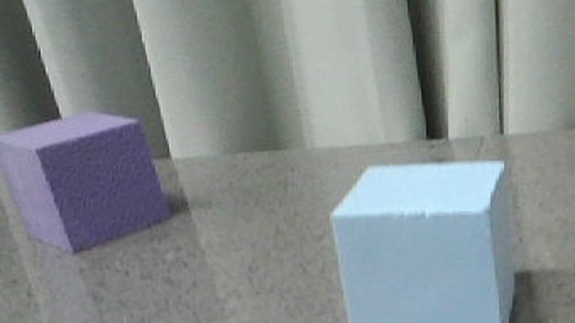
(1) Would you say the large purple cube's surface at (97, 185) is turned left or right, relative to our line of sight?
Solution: Right.
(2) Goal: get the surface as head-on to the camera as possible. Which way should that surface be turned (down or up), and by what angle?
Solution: Turn it up by 7 degrees.
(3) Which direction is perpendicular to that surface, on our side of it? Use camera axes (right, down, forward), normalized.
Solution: [0.60, 0.09, -0.80]
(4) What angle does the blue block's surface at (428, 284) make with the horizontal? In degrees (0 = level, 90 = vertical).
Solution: 90 degrees.
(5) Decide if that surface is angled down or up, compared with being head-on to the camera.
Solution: Down.
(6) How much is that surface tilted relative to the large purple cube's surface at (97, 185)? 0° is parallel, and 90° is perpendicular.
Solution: 56 degrees.
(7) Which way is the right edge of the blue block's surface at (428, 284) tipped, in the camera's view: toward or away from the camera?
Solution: Toward the camera.
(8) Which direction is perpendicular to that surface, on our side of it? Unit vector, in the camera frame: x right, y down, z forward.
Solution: [-0.32, 0.30, -0.90]
